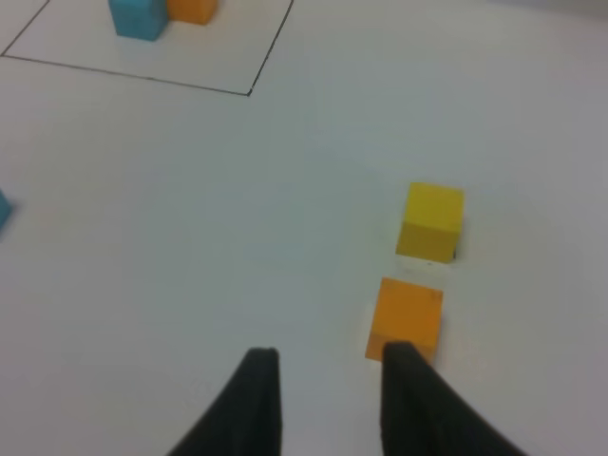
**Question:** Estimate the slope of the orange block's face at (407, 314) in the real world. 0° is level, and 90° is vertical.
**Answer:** 4°

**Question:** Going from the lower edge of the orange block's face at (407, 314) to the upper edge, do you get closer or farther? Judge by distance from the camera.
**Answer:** farther

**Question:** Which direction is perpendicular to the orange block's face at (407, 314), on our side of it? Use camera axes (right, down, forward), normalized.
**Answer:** (0.03, -0.59, -0.81)

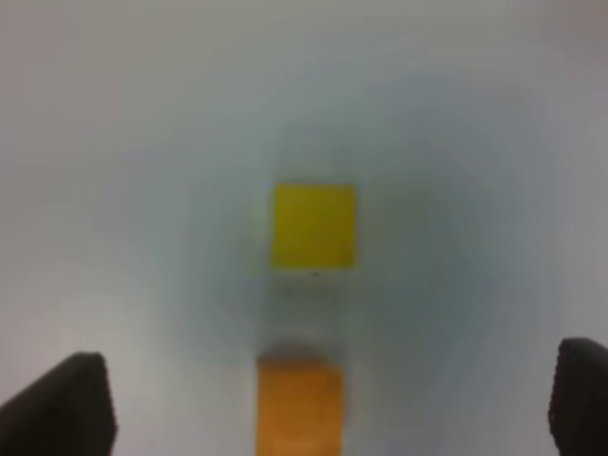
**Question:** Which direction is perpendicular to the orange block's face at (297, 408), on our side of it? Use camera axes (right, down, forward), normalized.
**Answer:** (0.16, -0.10, -0.98)

